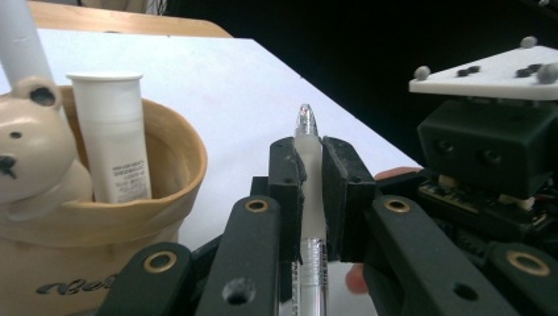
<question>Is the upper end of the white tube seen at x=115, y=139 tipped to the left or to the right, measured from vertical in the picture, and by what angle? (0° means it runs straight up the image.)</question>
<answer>11 deg left</answer>
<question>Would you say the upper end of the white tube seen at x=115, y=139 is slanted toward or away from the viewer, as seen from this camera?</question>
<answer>toward</answer>
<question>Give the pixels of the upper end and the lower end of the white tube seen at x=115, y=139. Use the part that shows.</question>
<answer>x=103, y=72 and x=127, y=202</answer>
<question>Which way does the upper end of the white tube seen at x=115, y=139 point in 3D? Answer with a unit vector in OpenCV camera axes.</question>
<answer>(0.01, -0.94, -0.34)</answer>
